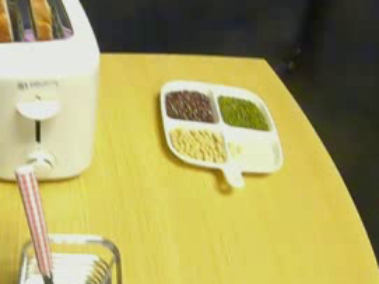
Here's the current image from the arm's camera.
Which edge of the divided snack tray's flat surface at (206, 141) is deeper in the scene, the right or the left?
right
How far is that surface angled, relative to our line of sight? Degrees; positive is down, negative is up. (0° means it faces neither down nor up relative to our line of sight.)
-43
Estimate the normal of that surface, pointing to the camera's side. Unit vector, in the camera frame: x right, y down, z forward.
(0.25, -0.66, -0.71)
